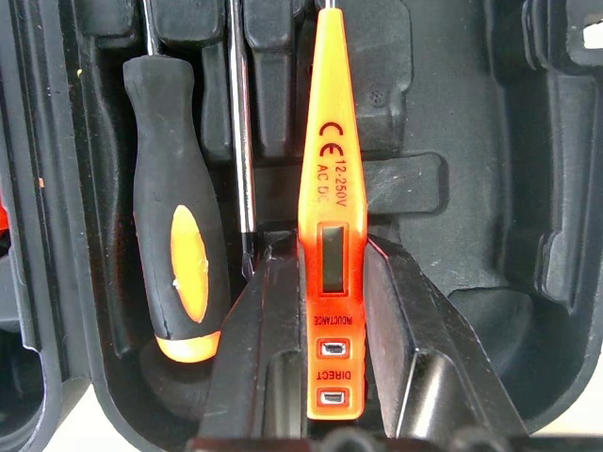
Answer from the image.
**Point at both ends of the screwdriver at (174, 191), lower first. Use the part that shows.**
(201, 360) and (146, 0)

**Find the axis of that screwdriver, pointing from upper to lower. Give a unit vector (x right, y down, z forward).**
x=0.13, y=0.99, z=0.05

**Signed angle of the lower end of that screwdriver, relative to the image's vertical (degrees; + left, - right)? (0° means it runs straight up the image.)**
-9

